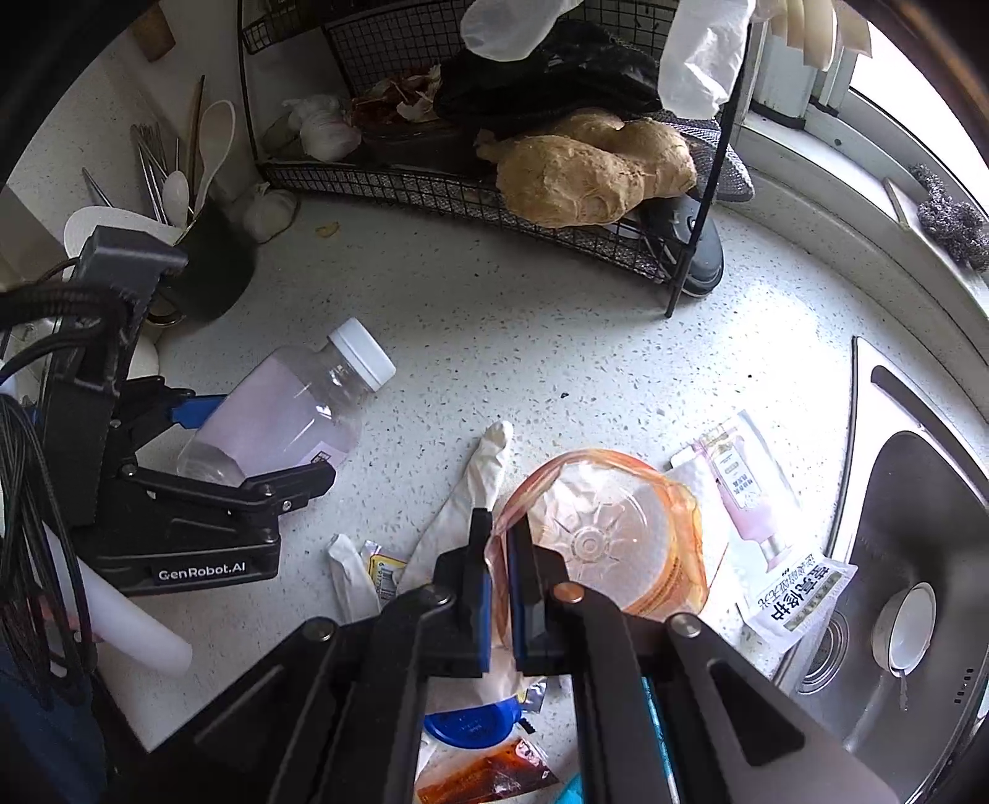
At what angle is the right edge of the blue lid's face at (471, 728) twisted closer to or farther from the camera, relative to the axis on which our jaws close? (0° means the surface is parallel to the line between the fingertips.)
4 degrees closer
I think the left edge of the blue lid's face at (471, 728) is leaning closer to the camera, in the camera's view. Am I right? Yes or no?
no
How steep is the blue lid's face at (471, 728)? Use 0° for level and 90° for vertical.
14 degrees
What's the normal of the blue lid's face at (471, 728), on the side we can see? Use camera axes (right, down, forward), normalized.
x=-0.08, y=-0.14, z=-0.99
